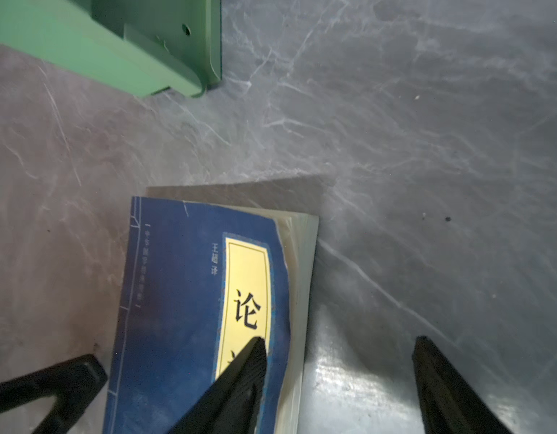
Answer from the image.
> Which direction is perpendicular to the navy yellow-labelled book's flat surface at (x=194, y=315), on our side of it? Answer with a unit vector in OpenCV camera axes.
x=-0.60, y=-0.04, z=-0.80
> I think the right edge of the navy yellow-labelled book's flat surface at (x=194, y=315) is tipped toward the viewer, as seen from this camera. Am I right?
yes
